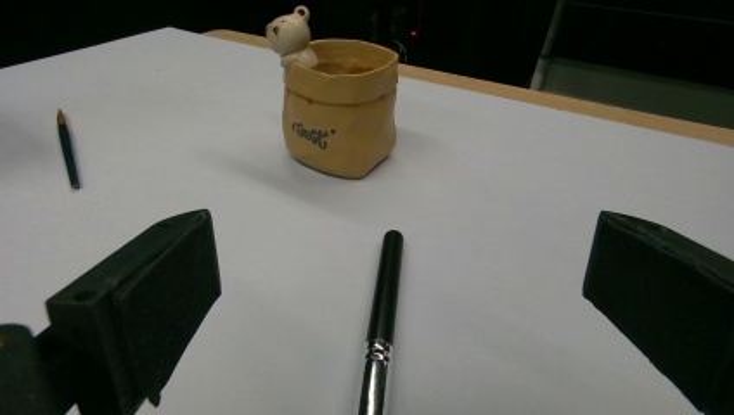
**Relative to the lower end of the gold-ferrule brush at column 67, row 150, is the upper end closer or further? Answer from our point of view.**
Further.

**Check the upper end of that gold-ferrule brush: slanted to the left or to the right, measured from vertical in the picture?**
Left.

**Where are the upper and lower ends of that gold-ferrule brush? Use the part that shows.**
column 59, row 109 and column 76, row 189

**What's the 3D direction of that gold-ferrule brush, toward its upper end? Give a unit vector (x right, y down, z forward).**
[-0.58, -0.53, 0.61]

